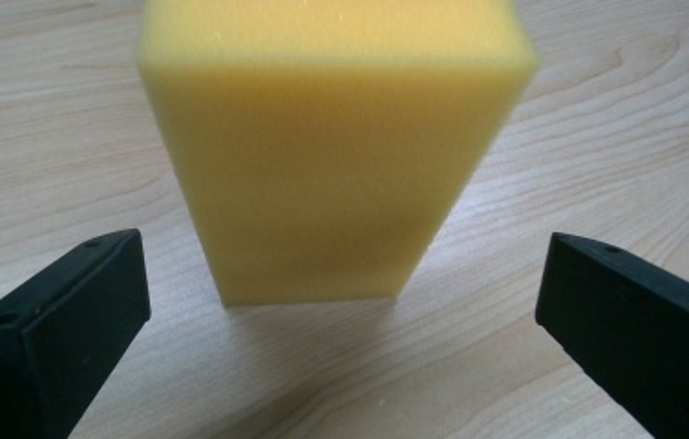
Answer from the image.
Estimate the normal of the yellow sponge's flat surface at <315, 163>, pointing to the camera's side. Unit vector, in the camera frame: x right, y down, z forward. (0.12, 0.84, -0.52)
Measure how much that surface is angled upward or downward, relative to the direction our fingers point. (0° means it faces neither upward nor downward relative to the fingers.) Down by 40 degrees
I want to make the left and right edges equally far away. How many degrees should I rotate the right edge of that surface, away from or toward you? Turn it toward me by 7 degrees
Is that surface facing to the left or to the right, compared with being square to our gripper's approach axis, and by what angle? Right by 5 degrees
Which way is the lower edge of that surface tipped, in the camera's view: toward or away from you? Away
